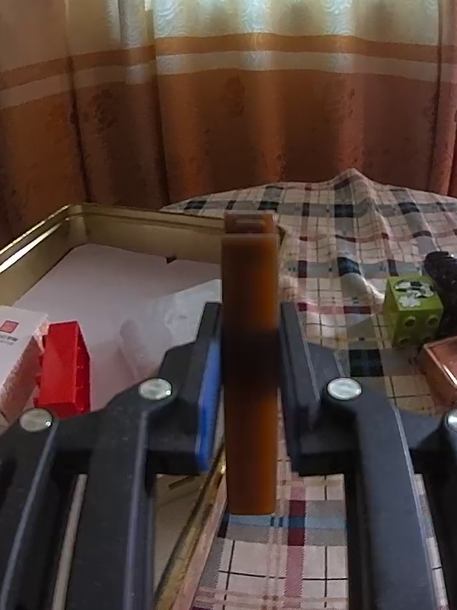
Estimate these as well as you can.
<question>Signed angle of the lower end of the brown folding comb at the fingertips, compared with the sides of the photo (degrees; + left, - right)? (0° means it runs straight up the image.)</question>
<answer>0</answer>
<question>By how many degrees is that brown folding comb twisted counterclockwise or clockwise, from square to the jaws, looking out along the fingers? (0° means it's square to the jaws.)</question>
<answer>1 deg counterclockwise</answer>
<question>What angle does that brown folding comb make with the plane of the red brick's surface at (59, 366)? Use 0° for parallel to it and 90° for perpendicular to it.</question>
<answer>60 deg</answer>
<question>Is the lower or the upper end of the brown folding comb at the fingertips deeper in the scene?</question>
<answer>the lower end</answer>
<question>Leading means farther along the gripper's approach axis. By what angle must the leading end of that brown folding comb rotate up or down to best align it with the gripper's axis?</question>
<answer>turn it 70 deg down</answer>
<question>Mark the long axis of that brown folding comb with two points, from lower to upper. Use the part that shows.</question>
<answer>(250, 514) and (249, 211)</answer>
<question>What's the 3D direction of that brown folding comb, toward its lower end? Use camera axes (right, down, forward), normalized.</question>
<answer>(0.01, 0.99, 0.15)</answer>
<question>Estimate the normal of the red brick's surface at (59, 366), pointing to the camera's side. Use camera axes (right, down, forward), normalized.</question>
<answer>(-0.06, -0.78, -0.63)</answer>
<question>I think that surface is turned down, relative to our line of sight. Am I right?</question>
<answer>no</answer>
